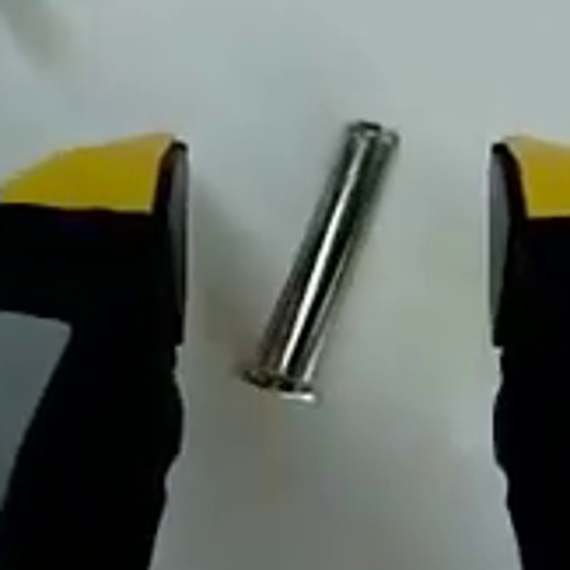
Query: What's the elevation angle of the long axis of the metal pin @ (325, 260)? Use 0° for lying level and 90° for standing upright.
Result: 4°.
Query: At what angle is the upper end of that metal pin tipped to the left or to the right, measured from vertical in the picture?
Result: Right by 21°.
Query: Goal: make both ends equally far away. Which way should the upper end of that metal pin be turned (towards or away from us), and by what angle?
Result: Turn it towards us by 11°.
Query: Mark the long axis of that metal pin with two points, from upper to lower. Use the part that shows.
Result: (375, 124) and (272, 392)
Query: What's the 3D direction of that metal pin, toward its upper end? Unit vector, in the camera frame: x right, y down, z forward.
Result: (0.35, -0.93, 0.14)
